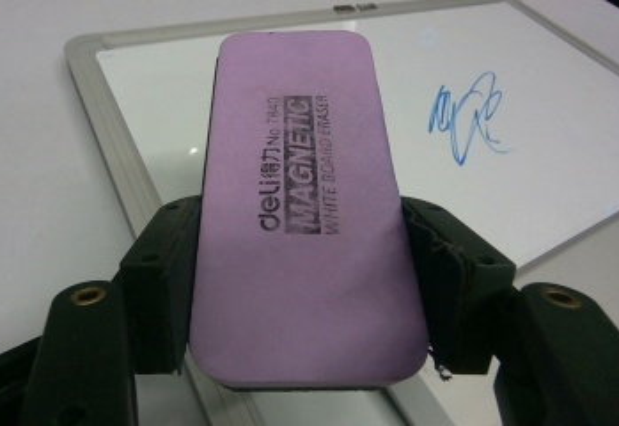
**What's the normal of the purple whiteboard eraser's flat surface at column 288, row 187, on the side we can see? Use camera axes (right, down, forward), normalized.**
[0.10, -0.48, -0.87]

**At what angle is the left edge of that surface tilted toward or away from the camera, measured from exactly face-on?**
Toward the camera by 3 degrees.

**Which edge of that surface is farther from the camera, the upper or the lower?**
The upper edge.

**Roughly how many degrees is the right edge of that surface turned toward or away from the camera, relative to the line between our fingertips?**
0 degrees.

